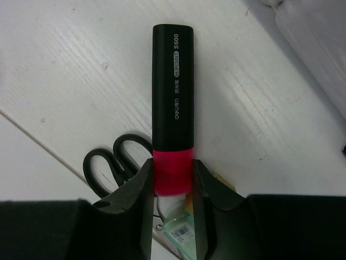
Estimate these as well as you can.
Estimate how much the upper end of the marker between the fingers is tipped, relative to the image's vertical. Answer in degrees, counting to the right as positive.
0
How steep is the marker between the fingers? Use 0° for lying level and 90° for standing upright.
5°
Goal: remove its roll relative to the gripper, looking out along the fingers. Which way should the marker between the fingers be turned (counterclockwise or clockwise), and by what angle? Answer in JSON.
{"turn": "CCW", "degrees": 1}
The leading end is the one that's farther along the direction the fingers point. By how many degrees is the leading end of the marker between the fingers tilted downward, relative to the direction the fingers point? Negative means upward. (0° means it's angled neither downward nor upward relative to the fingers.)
-52
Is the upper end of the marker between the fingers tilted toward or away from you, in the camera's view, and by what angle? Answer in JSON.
{"direction": "toward", "degrees": 6}
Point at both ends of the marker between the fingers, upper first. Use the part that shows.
column 172, row 24 and column 172, row 195
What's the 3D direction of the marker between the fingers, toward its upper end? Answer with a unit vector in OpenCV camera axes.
x=0.00, y=-0.98, z=-0.18
